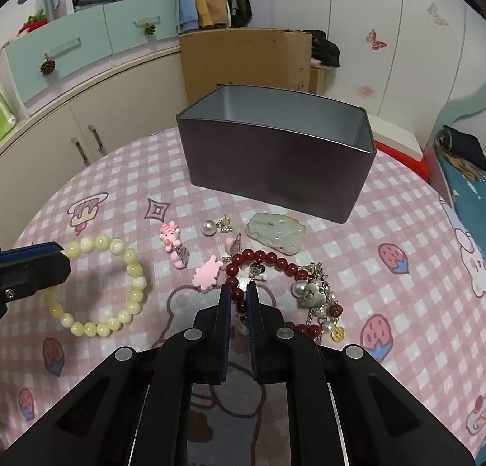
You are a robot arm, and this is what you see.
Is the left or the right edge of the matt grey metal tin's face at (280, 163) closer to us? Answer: The right edge.
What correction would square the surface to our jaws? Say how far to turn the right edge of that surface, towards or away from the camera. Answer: Turn it away from the camera by 22°.
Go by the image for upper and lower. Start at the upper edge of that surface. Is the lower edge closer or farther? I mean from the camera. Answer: Farther.
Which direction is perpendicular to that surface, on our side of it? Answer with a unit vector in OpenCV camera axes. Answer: (-0.36, 0.76, -0.54)
